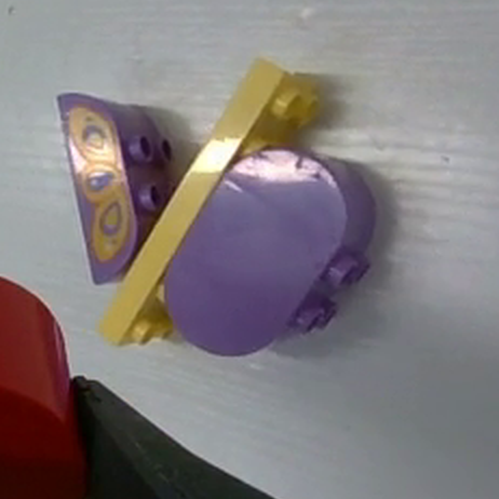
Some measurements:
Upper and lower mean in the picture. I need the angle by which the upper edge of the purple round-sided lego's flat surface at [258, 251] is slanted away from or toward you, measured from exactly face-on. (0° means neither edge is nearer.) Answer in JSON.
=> {"direction": "toward", "degrees": 2}
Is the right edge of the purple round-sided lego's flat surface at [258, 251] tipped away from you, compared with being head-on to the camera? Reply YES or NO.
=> NO
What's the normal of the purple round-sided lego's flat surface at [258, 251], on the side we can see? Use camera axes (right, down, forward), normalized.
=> [-0.32, 0.02, -0.95]
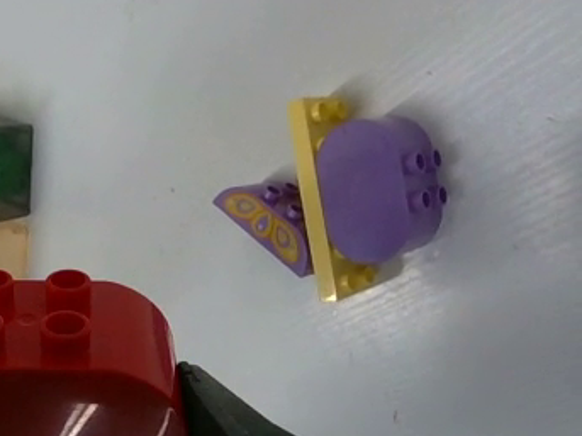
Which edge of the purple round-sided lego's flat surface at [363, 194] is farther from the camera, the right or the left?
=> Left
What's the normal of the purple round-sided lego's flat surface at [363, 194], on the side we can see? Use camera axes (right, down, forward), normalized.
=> [-0.53, 0.12, -0.84]
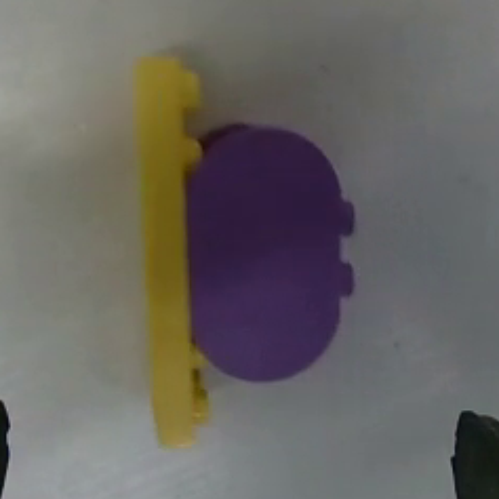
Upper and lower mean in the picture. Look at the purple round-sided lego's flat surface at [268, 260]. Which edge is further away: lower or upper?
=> Lower
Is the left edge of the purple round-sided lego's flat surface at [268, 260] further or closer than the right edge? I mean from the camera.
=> Closer
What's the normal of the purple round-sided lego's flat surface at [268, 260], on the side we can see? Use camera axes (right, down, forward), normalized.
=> [0.16, 0.19, -0.97]
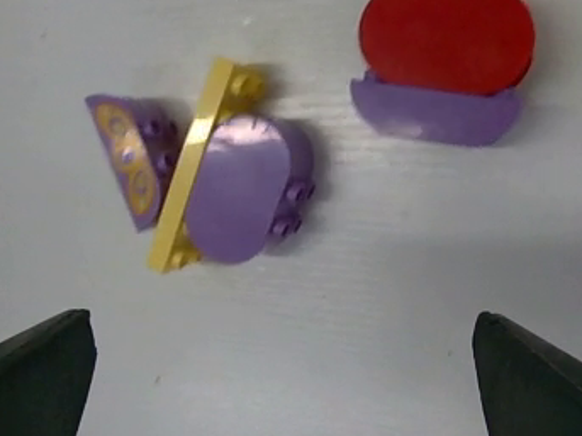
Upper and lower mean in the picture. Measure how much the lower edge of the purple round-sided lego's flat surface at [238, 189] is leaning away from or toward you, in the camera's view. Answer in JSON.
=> {"direction": "away", "degrees": 5}
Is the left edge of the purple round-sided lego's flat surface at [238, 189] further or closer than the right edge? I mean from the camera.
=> Further
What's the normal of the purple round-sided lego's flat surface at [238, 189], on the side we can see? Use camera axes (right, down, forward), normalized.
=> [-0.33, 0.11, -0.94]
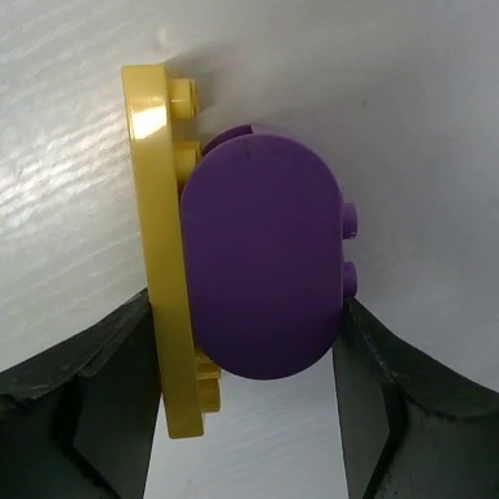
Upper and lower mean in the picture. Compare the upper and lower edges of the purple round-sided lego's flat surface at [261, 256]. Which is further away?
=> Lower
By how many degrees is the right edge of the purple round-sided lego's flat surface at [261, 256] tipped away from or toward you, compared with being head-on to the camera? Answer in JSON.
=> {"direction": "toward", "degrees": 1}
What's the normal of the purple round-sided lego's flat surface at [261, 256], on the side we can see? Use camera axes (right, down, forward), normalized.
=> [-0.04, 0.27, -0.96]
